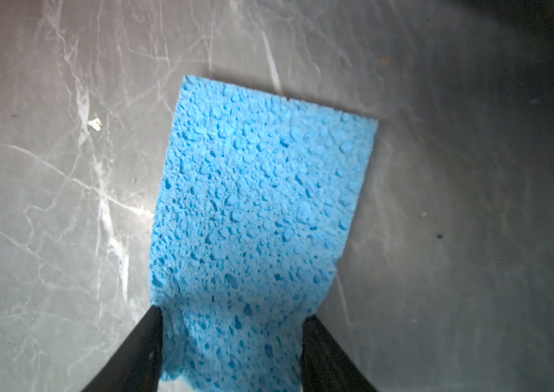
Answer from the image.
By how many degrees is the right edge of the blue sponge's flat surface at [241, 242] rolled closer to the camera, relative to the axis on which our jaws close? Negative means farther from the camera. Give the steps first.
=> Normal (right, down, forward): [0.04, 0.05, -1.00]
Line between the fingertips: [0.98, -0.01, 0.20]
Result: 10
